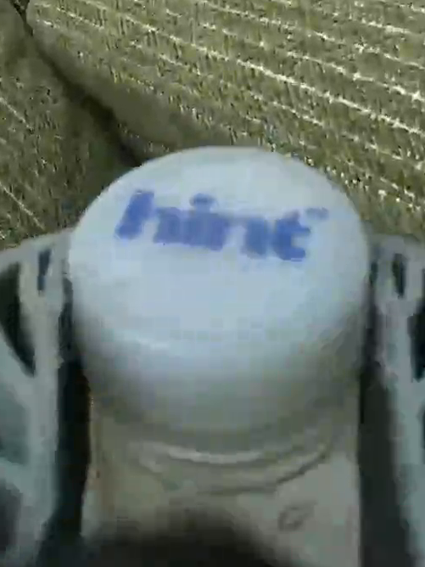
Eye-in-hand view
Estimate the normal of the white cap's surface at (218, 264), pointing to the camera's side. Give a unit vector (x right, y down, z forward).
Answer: (-0.03, -0.46, -0.89)
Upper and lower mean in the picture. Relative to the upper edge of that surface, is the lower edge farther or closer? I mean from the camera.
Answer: Closer.
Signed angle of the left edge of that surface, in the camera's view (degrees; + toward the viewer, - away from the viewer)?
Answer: -2
